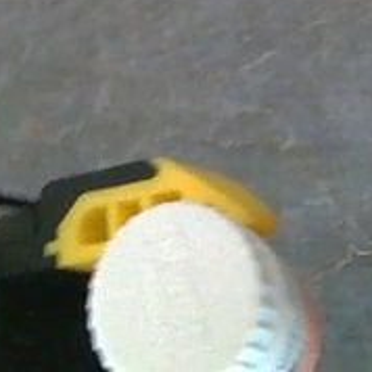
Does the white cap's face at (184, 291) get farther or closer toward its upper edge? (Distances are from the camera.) farther
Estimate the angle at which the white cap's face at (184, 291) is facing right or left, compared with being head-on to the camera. 15 degrees left
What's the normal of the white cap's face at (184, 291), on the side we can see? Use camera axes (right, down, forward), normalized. (-0.26, -0.24, -0.94)
